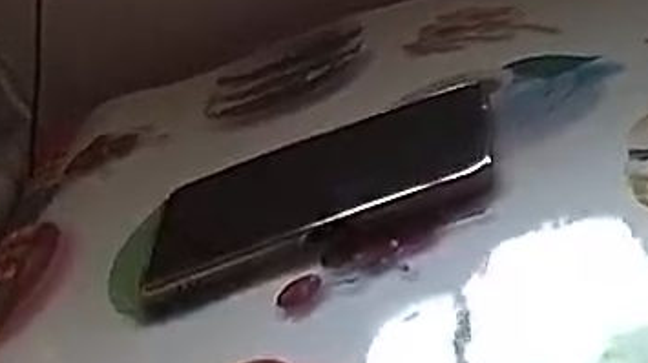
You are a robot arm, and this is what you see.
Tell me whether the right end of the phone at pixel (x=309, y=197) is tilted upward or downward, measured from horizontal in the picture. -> up
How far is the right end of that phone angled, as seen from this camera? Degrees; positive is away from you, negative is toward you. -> -15
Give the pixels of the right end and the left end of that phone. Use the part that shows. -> (x=498, y=130) and (x=126, y=272)
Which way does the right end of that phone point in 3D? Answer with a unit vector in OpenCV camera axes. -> [0.92, -0.30, -0.24]
